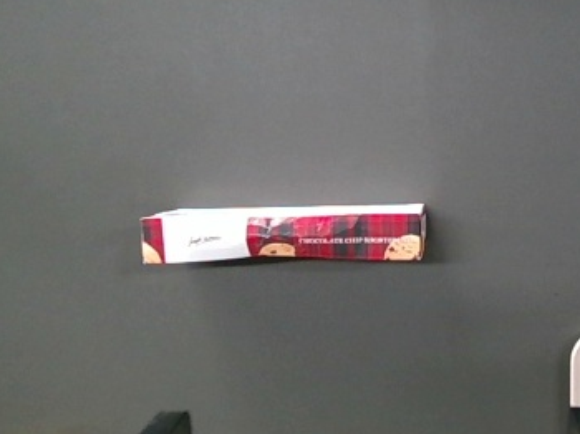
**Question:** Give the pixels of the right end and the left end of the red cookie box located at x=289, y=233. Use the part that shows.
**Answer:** x=425, y=227 and x=142, y=239

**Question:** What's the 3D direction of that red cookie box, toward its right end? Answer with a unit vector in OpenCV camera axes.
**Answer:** [0.98, -0.04, -0.20]

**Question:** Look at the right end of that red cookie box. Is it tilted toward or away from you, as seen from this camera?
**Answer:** toward

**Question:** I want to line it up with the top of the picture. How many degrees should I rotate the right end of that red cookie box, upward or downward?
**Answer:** turn it 3 degrees down

